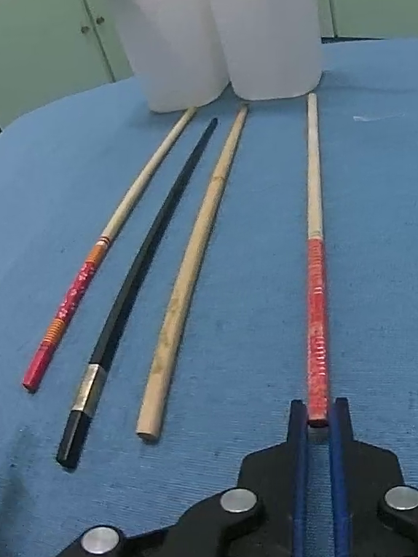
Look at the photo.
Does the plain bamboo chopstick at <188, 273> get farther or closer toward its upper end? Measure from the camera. farther
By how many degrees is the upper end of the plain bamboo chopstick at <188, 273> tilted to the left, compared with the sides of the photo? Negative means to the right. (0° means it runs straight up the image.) -17
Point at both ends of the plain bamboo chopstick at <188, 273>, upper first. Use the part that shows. <244, 109> and <145, 442>
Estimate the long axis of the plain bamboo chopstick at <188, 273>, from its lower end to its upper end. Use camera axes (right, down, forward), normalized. x=0.18, y=-0.72, z=0.67
